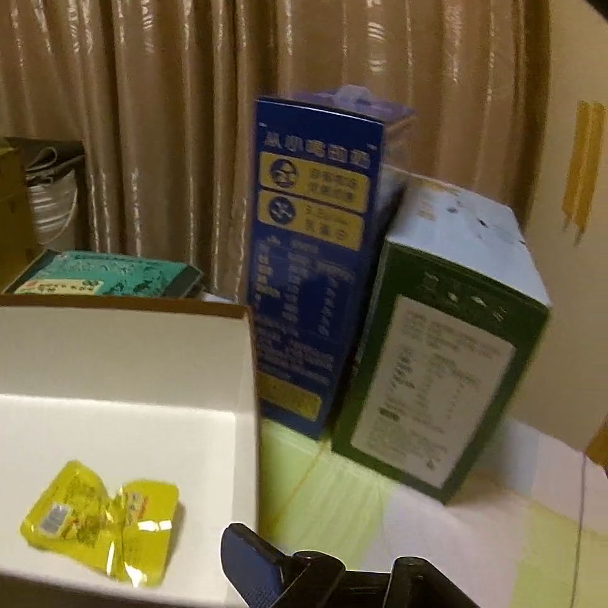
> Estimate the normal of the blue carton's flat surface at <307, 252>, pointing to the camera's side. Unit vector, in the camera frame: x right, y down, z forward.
x=-0.35, y=0.42, z=-0.84
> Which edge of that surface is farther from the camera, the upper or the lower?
lower
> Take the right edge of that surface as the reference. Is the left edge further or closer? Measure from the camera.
further
